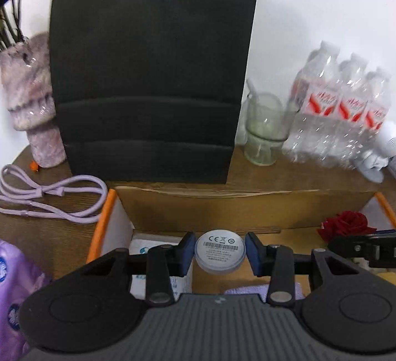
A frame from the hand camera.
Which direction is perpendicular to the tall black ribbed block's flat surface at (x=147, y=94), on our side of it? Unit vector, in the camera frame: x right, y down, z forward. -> (-0.03, 0.65, -0.76)
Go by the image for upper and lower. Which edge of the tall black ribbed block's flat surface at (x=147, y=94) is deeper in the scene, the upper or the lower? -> Lower
